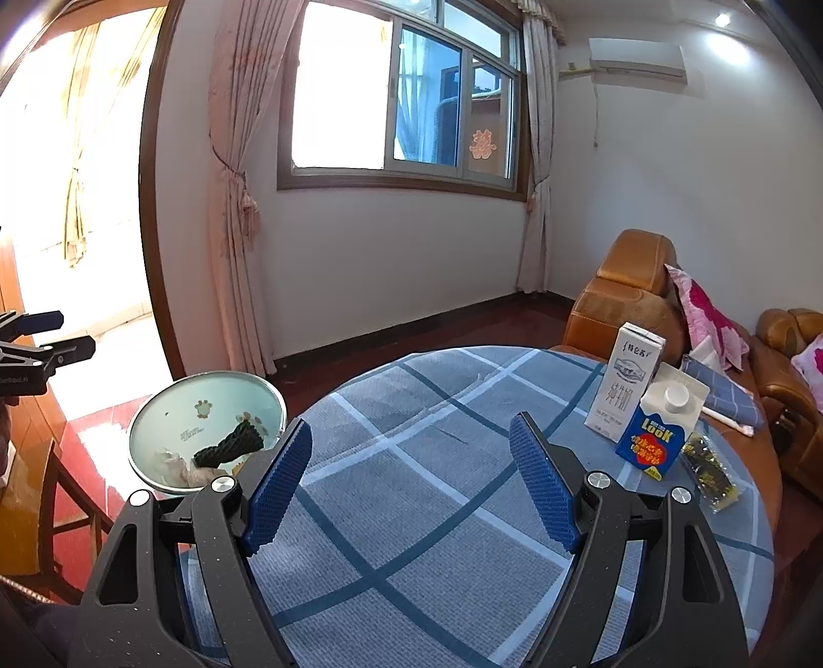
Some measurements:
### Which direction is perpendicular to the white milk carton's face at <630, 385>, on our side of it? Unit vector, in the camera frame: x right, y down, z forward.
(-0.78, 0.22, -0.58)

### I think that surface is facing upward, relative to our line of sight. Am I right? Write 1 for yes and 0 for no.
0

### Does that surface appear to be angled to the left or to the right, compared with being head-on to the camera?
To the left.

